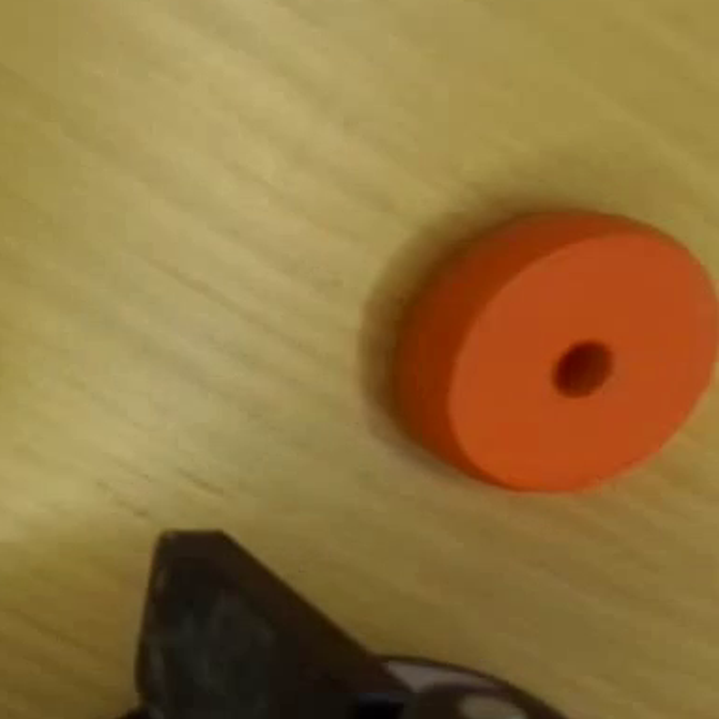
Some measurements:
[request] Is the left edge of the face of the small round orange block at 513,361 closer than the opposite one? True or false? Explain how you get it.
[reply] Normal (right, down, forward): (0.52, 0.36, -0.78)
Result: True.
